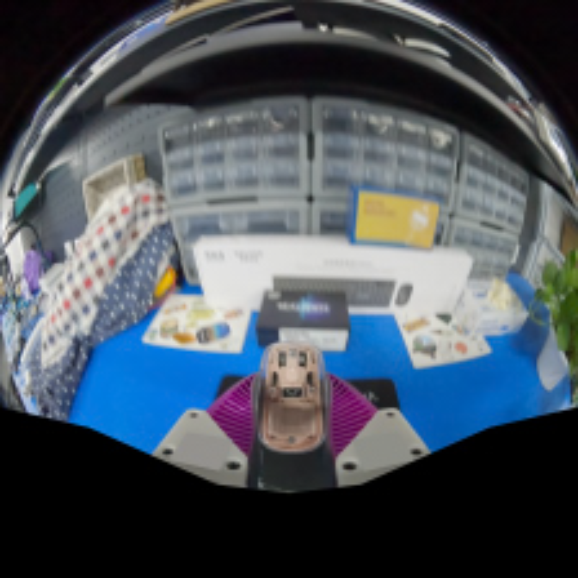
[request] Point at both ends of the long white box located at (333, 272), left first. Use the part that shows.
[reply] (193, 263) and (469, 287)
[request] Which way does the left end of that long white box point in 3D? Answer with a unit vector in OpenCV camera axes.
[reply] (-1.00, -0.08, 0.06)
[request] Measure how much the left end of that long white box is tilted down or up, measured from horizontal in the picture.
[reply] Up by 5 degrees
